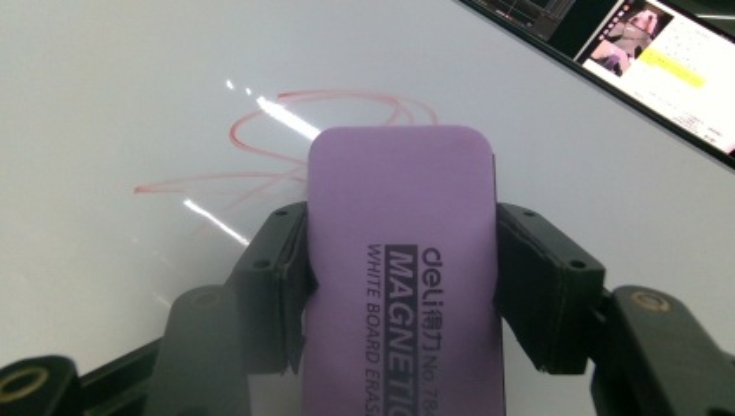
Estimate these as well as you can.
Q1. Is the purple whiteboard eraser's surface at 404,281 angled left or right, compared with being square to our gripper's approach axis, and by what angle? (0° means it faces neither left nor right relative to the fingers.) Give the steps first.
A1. Normal (right, down, forward): (-0.06, -0.03, -1.00)
Fingers: (-0.01, -0.31, 0.95)
Result: 4 degrees left

